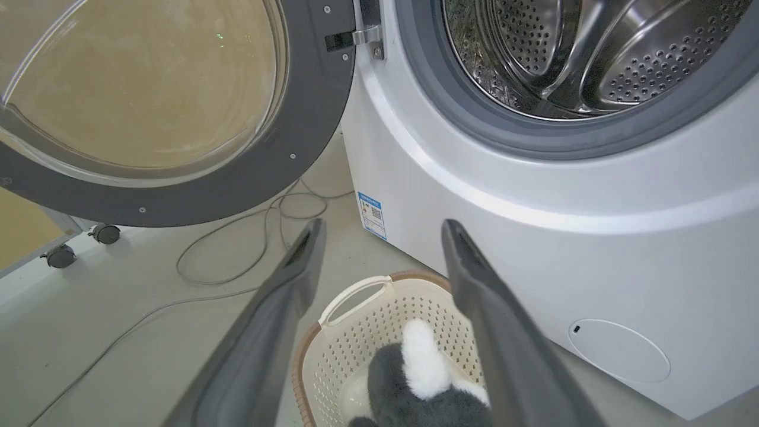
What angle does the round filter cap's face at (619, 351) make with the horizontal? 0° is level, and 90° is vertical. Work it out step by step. Normal (right, down, forward): (-0.68, 0.54, -0.49)
Up: (-0.12, -0.77, -0.63)
Result: 89°.
